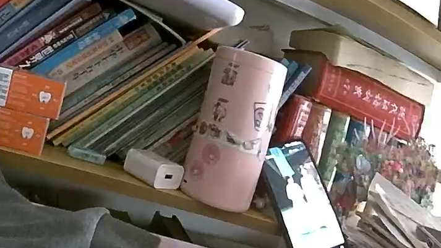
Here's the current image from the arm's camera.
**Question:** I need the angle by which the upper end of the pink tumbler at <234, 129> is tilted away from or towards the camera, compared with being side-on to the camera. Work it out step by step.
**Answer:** Ends: upper <251, 52>; lower <212, 206>
Axis, lower to upper (right, down, forward): [0.27, -0.96, -0.03]
Result: towards by 2°

